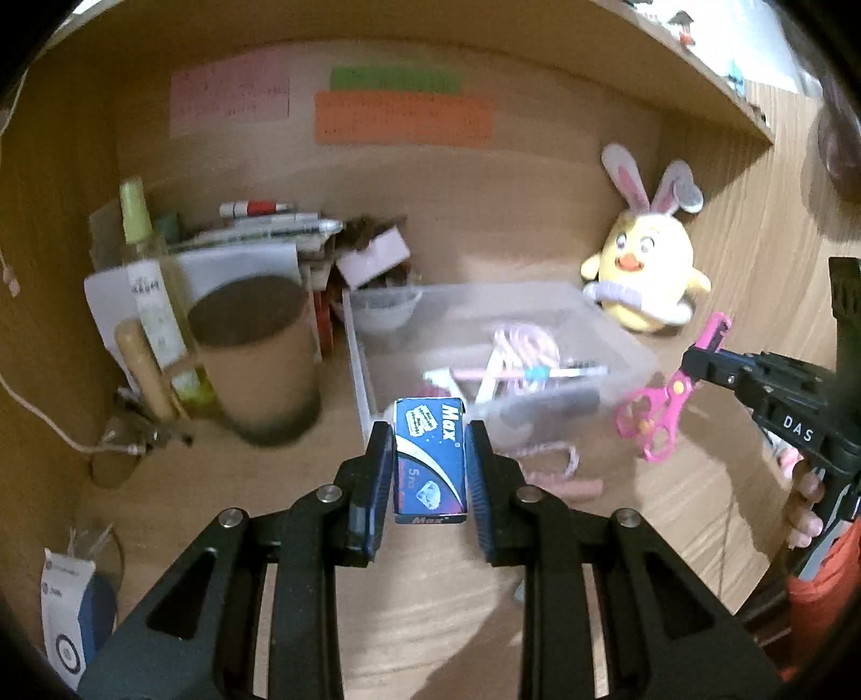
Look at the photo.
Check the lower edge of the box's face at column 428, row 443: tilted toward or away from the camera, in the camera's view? toward
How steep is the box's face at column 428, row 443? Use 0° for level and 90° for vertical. 13°
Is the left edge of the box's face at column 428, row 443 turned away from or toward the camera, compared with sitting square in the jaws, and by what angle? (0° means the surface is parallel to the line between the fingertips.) toward by 3°
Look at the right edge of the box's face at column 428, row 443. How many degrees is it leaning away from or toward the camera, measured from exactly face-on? away by 4°
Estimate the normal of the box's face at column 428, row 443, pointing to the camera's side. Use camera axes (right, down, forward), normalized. (0.07, -0.63, -0.77)
